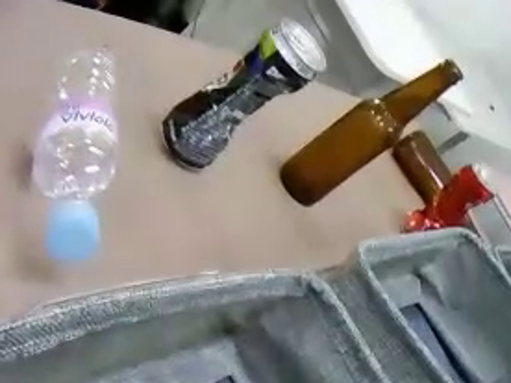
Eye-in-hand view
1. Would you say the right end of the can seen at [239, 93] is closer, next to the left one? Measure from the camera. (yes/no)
Yes
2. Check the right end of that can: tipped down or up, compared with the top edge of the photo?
Up
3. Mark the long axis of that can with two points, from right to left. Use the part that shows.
[314, 38] and [169, 152]
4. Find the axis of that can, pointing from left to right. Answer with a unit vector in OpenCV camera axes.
x=0.73, y=-0.53, z=-0.43
